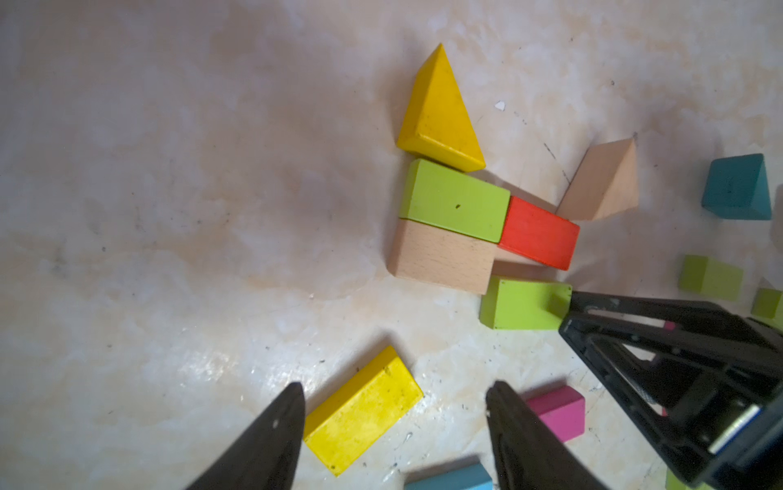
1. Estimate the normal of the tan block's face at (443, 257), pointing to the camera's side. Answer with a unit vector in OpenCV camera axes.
(0.30, 0.12, -0.95)
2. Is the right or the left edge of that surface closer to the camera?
Left
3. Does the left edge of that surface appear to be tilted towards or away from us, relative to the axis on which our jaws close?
Towards
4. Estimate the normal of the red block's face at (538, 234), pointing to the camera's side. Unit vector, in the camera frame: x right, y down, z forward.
(0.30, 0.12, -0.95)
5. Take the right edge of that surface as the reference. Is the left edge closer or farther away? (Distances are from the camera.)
Closer
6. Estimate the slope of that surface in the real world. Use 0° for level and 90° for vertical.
1°
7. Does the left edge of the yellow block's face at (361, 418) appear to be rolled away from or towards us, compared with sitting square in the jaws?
Towards
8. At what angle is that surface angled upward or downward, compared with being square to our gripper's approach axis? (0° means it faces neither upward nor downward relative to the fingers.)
Up by 20°
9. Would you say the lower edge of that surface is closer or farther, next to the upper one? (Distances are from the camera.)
Farther
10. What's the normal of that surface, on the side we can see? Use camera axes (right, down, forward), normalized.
(0.30, 0.13, -0.95)
